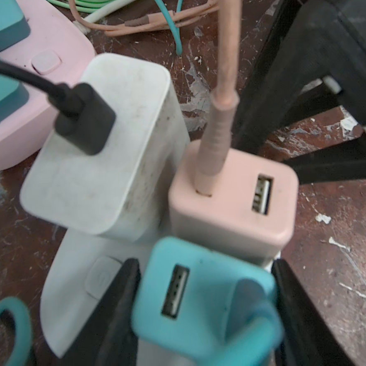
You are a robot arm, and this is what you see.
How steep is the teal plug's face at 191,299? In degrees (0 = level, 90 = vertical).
4°.

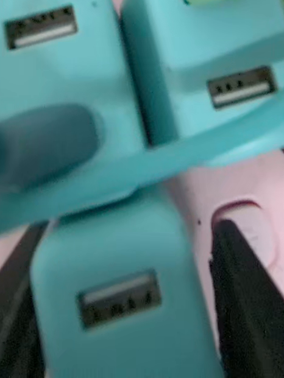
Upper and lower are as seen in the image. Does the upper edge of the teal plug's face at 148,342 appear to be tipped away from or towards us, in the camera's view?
Towards.

